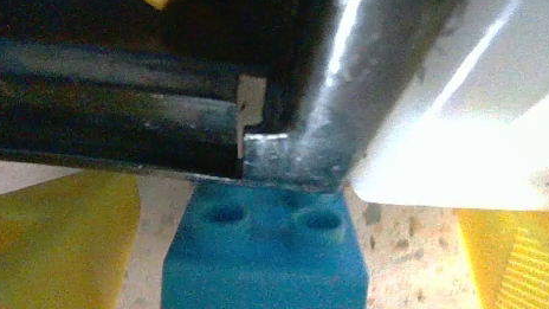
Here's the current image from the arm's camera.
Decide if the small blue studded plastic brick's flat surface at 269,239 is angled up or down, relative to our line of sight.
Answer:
Up
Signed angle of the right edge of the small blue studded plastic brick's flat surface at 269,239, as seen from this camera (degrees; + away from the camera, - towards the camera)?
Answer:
2
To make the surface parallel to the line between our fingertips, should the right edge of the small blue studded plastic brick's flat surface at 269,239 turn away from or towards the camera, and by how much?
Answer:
Turn it 3 degrees towards the camera
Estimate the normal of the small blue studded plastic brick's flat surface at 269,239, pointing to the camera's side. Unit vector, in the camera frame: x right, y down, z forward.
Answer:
[0.03, -0.79, -0.61]
